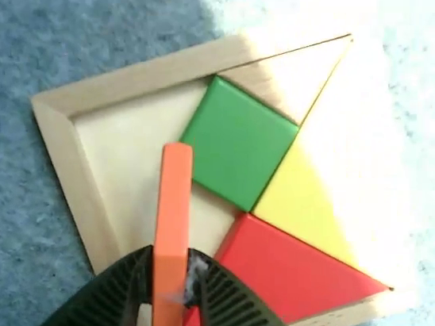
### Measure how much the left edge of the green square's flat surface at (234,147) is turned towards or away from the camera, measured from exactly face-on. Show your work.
Normal (right, down, forward): x=0.16, y=0.11, z=-0.98
Result: 12 degrees towards the camera

